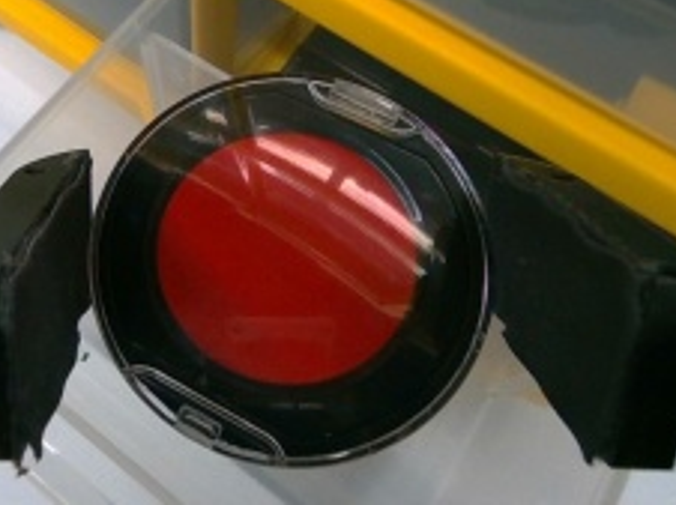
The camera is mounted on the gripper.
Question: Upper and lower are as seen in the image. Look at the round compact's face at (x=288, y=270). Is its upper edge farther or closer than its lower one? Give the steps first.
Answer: Normal (right, down, forward): [0.15, -0.23, -0.96]
Result: Farther

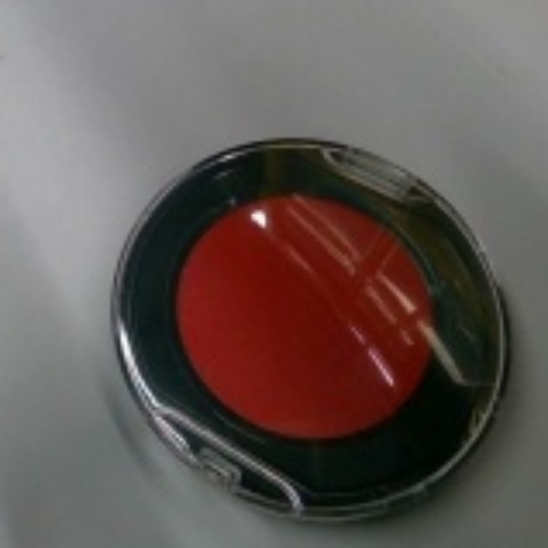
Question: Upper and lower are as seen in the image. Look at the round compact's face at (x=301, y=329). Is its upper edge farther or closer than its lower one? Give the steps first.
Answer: Normal (right, down, forward): [0.10, -0.35, -0.93]
Result: Farther

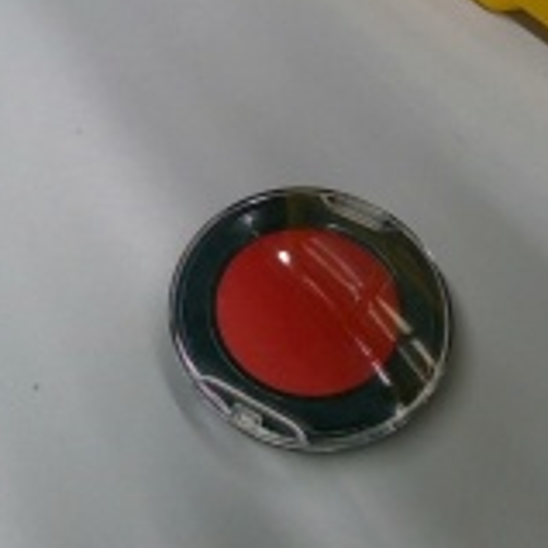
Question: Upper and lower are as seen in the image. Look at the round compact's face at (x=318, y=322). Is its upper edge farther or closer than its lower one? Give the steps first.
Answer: Normal (right, down, forward): [0.04, -0.46, -0.89]
Result: Farther

